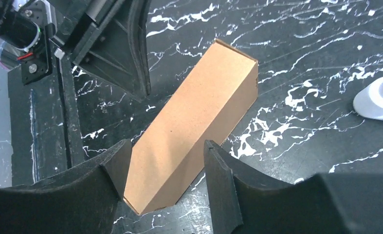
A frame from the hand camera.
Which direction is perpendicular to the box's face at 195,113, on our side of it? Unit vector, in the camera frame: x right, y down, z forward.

x=-0.26, y=-0.25, z=-0.93

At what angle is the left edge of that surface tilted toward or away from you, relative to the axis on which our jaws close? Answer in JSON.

{"direction": "away", "degrees": 20}

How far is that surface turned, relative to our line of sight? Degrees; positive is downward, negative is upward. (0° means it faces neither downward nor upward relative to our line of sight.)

-16

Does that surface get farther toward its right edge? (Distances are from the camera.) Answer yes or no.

No.

